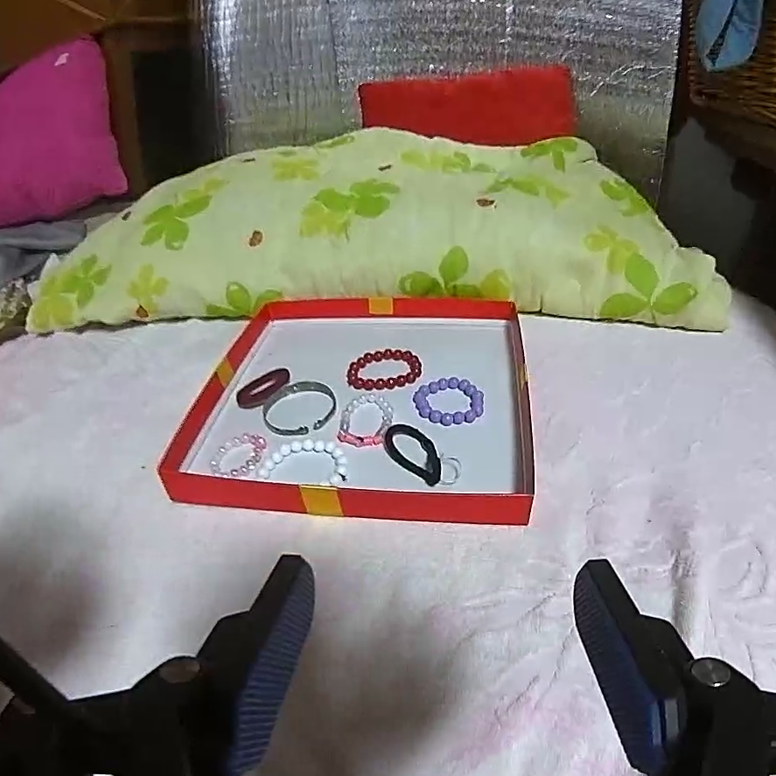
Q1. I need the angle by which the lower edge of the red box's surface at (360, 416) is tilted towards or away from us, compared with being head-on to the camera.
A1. 51 deg towards

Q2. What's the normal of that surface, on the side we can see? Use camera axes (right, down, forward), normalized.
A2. x=-0.06, y=-0.80, z=-0.59

